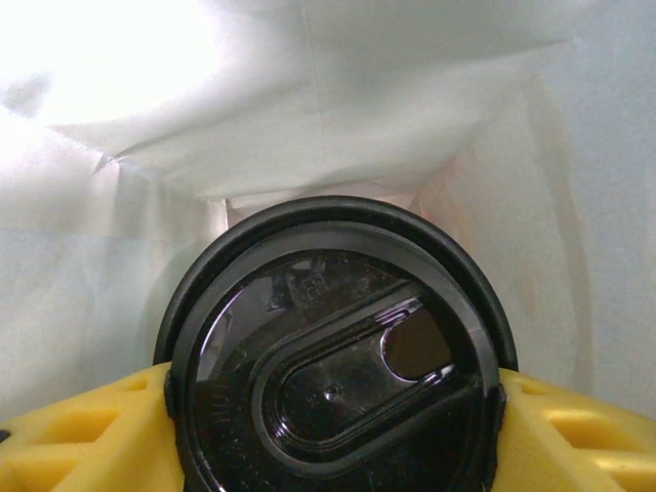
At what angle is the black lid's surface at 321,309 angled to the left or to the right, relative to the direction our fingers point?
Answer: Right by 1°
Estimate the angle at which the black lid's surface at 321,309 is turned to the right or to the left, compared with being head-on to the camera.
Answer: Left by 1°
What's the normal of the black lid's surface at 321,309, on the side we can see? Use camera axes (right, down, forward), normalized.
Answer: (-0.01, -0.12, -0.99)
